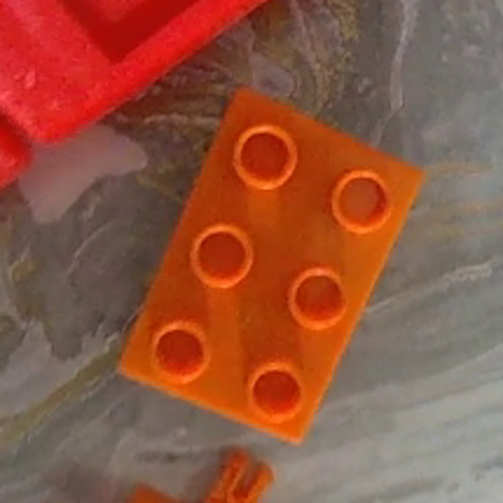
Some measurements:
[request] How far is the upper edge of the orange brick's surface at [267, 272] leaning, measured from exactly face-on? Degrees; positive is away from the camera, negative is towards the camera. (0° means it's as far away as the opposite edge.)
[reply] -8
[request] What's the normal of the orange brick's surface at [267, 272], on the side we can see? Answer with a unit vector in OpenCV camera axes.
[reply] [0.02, 0.12, -0.99]
